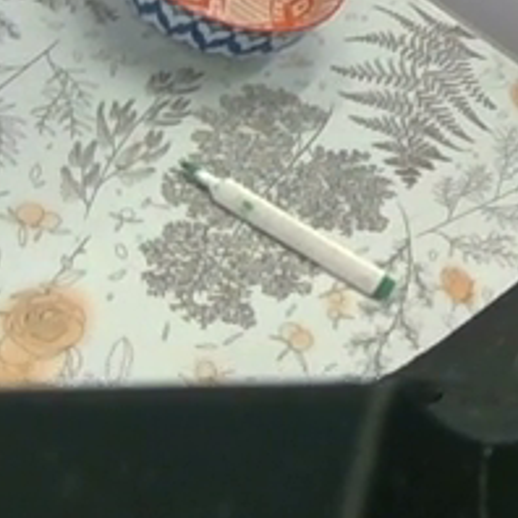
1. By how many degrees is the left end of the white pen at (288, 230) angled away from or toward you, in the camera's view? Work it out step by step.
Ends: left (180, 165); right (392, 292)
Axis, right to left (right, down, forward): [-0.84, -0.54, 0.01]
Result: 0 degrees
